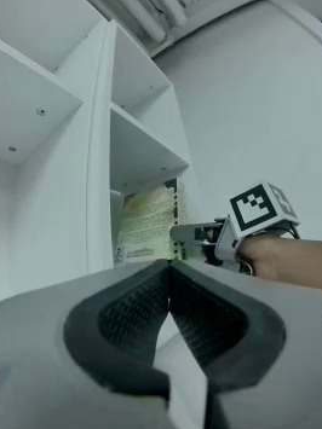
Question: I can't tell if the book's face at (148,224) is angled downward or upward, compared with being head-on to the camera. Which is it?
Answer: up

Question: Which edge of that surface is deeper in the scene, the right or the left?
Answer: left

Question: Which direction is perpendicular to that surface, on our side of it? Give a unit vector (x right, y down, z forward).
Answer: x=-0.57, y=-0.36, z=-0.74

